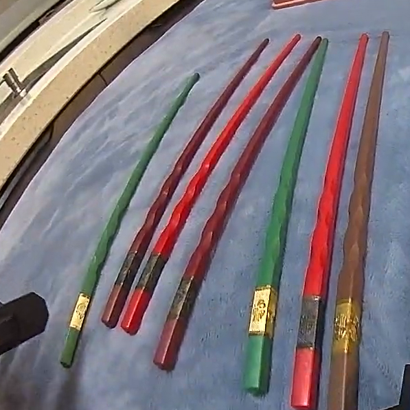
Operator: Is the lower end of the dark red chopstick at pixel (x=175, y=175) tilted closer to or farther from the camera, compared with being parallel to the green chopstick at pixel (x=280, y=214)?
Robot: Farther from the camera
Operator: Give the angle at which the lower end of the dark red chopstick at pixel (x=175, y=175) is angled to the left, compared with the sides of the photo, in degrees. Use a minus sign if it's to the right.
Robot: 29
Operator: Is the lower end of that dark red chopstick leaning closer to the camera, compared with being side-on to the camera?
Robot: Yes
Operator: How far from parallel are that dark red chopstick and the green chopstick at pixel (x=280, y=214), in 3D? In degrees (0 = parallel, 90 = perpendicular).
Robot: 9 degrees
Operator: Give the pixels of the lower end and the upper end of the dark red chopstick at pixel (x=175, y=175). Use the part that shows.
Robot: (x=107, y=326) and (x=267, y=39)
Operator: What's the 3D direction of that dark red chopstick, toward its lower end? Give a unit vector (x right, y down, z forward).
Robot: (-0.38, 0.77, -0.52)
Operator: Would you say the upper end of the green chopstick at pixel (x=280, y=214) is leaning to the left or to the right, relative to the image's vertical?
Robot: To the right
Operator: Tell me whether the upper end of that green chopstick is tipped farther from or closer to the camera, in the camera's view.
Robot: Farther from the camera
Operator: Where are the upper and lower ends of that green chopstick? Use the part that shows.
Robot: (x=325, y=39) and (x=254, y=394)
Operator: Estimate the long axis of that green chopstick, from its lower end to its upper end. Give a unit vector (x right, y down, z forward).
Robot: (0.25, -0.74, 0.63)
